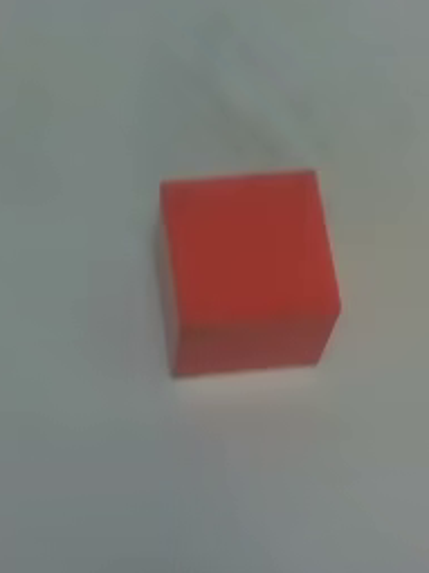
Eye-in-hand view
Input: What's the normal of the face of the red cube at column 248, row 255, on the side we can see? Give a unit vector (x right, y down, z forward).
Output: (0.05, -0.40, -0.92)
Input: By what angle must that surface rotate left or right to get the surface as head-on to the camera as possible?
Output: Turn it left by 4 degrees.
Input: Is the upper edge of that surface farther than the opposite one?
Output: Yes.
